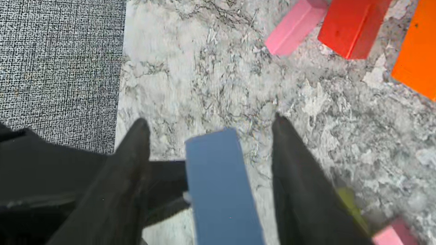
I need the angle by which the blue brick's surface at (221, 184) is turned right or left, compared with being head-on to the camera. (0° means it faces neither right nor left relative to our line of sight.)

left by 6°

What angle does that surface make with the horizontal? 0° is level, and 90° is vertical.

46°

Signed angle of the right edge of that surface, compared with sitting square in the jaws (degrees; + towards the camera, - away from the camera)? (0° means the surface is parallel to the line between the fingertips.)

8

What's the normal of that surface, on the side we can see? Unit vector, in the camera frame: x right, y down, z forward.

x=-0.11, y=-0.07, z=-0.99

